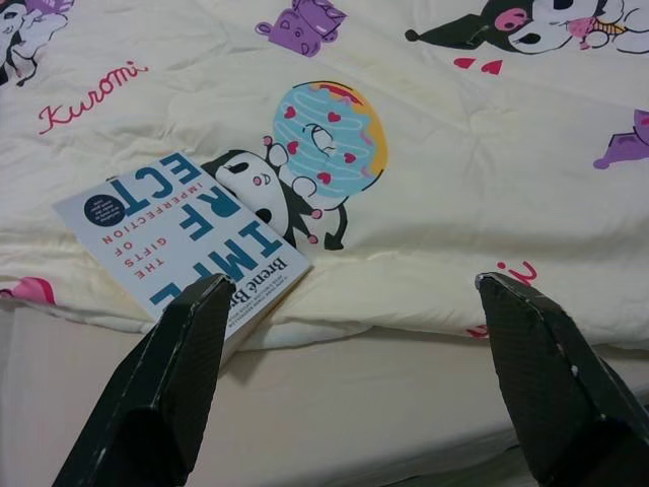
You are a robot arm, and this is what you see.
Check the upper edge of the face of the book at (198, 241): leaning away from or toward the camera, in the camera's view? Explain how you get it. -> Normal (right, down, forward): (0.22, -0.54, -0.81)
Result: away
